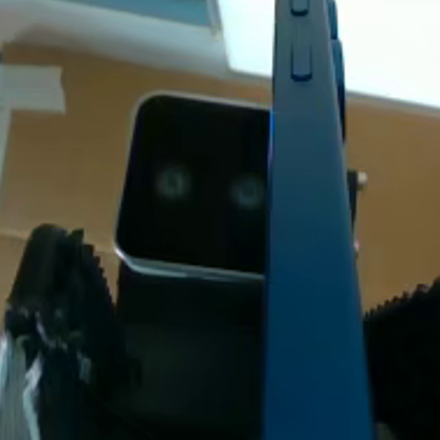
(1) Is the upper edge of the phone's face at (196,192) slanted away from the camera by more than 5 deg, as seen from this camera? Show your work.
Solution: Normal (right, down, forward): [-0.04, -0.20, -0.98]
Result: yep
